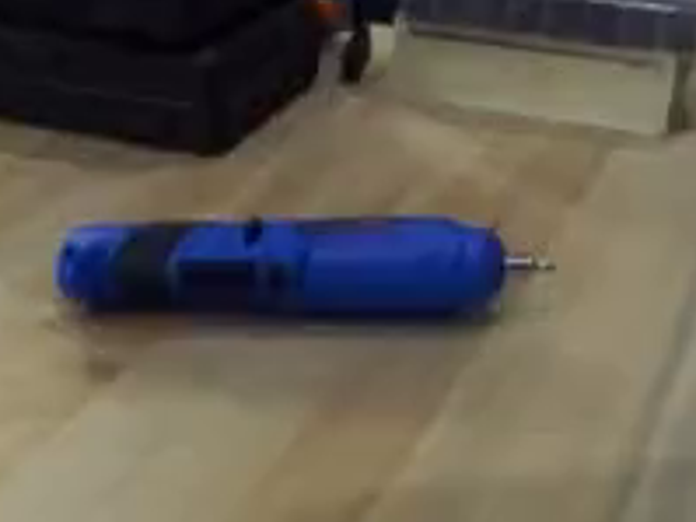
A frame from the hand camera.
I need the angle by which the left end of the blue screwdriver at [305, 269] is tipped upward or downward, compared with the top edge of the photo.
1 degree down.
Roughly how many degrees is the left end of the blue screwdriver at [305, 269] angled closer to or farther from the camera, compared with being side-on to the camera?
4 degrees farther.
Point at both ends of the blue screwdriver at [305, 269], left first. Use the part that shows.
[57, 273] and [547, 265]
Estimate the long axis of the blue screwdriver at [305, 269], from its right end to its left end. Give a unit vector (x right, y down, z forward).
[-1.00, 0.02, 0.04]
